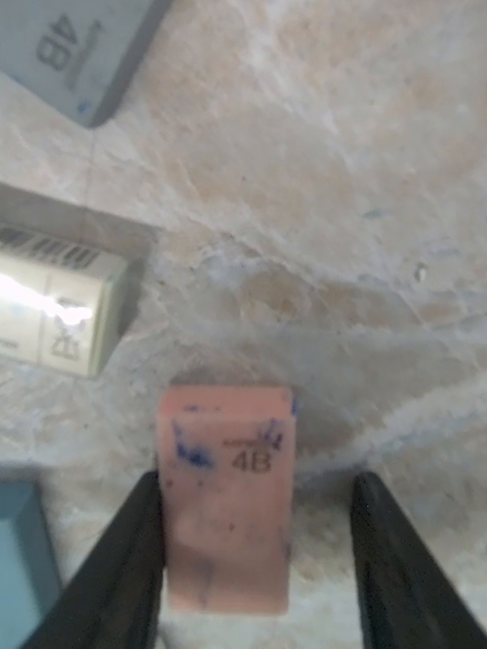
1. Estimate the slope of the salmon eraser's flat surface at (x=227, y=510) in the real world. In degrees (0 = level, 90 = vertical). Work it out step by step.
Normal (right, down, forward): (-0.07, 0.42, -0.90)
Up: (-0.07, 0.47, -0.88)
Result: 3 degrees
